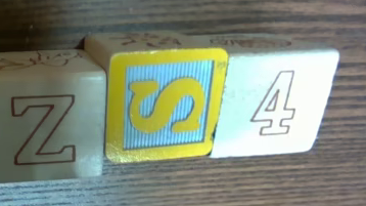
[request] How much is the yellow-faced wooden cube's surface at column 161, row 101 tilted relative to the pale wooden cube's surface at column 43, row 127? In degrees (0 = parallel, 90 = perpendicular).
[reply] 2 deg
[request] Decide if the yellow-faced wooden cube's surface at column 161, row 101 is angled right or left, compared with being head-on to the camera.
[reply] right
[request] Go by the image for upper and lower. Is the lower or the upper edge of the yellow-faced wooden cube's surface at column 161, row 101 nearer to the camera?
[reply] upper
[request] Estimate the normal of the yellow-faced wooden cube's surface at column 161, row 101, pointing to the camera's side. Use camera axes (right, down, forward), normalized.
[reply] [0.45, 0.30, -0.84]
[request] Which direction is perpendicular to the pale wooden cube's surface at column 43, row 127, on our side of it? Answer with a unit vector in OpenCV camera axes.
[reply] [0.42, 0.33, -0.85]
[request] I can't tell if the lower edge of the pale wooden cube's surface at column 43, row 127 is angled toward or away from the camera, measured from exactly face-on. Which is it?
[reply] away
